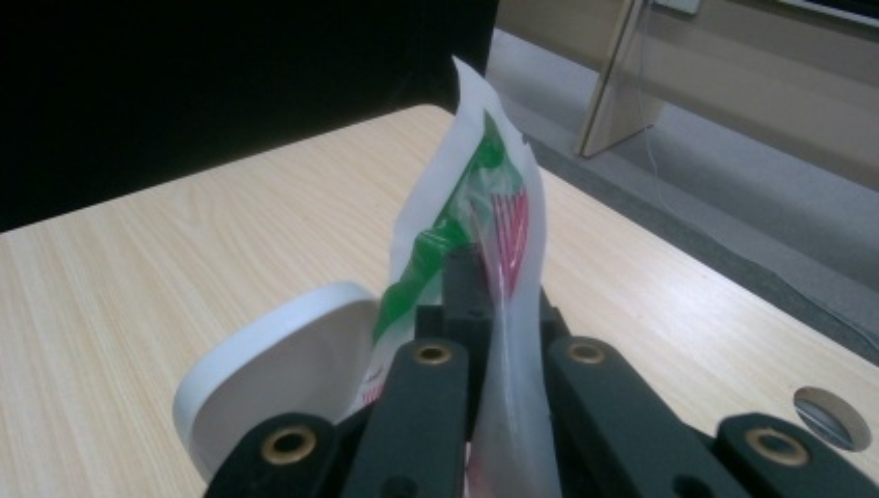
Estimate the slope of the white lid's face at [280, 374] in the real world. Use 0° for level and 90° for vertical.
90°
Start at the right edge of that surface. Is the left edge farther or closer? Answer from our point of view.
closer
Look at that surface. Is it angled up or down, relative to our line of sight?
down
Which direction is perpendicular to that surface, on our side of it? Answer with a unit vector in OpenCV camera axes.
(0.71, 0.54, -0.46)
